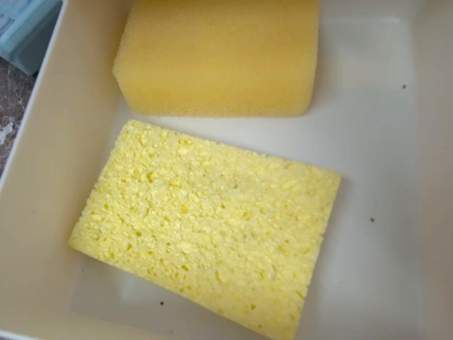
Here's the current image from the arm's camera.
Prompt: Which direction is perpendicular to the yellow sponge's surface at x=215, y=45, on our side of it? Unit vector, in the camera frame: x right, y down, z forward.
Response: x=-0.07, y=-0.47, z=-0.88

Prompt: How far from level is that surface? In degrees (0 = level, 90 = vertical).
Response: 2°

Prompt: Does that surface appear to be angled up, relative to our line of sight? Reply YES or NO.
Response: YES

